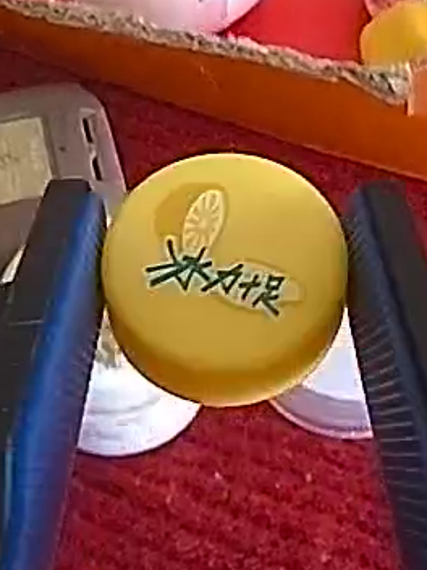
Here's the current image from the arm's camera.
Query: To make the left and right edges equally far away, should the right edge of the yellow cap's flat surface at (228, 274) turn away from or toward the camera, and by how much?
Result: 0 deg
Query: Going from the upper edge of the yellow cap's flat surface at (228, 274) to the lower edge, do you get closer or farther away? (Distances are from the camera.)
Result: closer
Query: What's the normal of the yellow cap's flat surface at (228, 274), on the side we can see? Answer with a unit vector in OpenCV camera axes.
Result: x=-0.02, y=-0.34, z=-0.94
